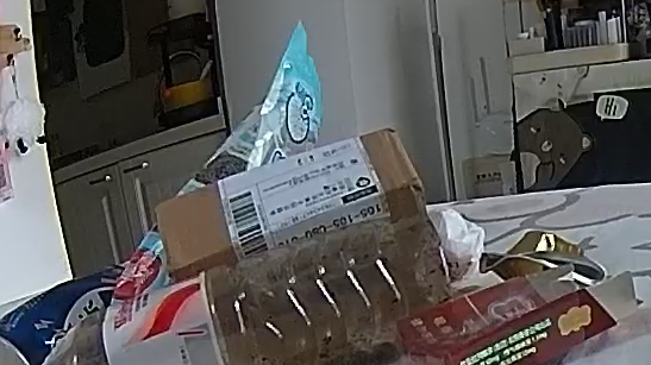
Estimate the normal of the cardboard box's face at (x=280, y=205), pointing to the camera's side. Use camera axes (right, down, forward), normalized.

[-0.12, -0.68, -0.72]

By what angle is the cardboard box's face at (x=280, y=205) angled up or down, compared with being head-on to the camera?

up by 42°

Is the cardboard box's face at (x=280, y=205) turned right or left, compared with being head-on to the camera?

left

